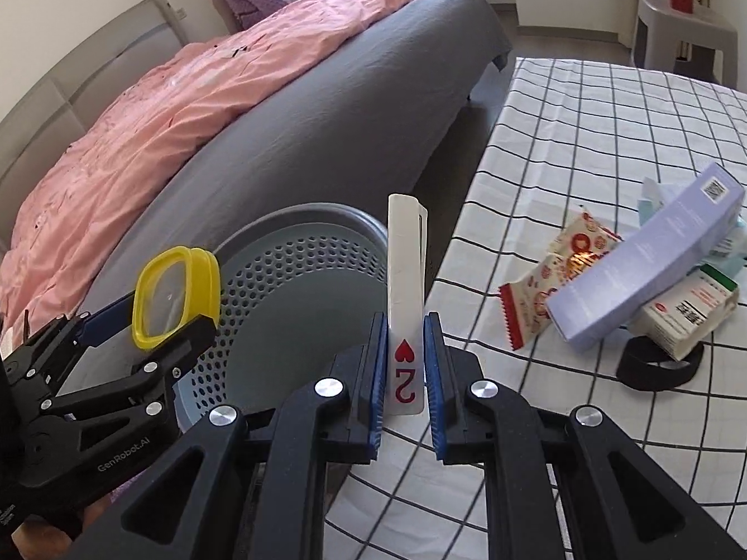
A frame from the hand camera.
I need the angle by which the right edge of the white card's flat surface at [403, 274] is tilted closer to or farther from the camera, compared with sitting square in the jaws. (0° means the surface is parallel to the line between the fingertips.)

Farther from the camera by 6 degrees.

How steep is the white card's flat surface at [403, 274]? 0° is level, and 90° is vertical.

21 degrees.

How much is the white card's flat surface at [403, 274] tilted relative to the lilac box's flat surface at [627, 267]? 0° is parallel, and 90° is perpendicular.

45 degrees.

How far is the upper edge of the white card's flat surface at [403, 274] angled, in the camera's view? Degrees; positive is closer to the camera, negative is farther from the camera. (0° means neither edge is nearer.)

-19

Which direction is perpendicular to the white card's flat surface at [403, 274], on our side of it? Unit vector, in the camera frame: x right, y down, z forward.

[0.02, -0.31, -0.95]

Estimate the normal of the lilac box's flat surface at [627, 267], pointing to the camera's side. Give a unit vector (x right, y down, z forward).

[-0.68, -0.36, -0.64]

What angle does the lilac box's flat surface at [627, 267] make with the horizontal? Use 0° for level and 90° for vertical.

28 degrees.

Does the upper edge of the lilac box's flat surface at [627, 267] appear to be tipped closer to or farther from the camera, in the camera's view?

Farther from the camera.

